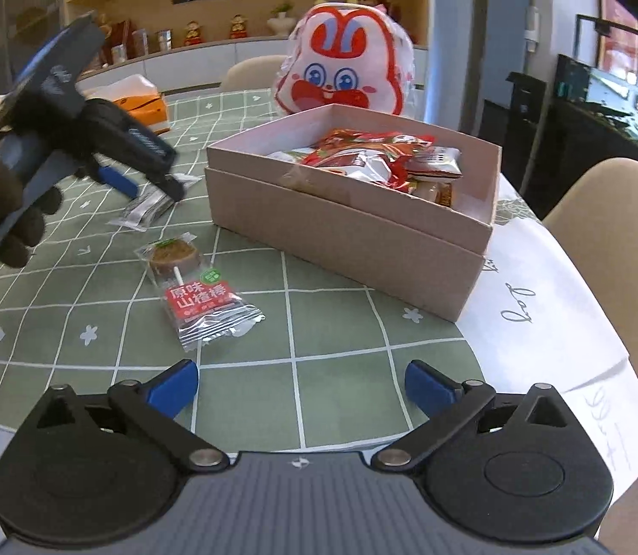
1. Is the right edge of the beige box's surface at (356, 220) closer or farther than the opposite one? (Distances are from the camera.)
Closer
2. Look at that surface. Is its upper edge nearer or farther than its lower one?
Nearer
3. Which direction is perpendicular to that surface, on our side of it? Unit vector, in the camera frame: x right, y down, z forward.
[-0.49, 0.52, -0.70]
